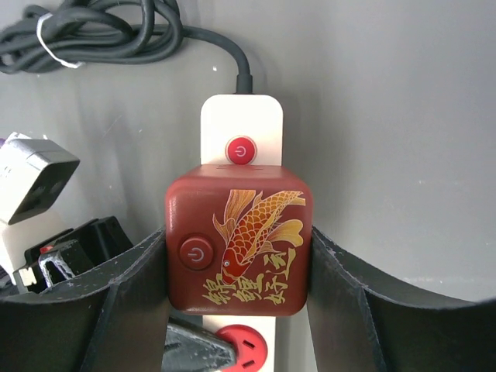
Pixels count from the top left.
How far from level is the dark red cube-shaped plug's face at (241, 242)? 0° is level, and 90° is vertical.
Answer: 18 degrees
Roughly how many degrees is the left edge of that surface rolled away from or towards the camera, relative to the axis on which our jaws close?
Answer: 2 degrees away
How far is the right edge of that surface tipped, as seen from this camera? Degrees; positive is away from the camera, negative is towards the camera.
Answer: -3
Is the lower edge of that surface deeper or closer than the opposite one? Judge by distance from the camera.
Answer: deeper
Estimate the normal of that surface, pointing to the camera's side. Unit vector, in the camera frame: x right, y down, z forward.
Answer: (-0.03, 0.15, -0.99)
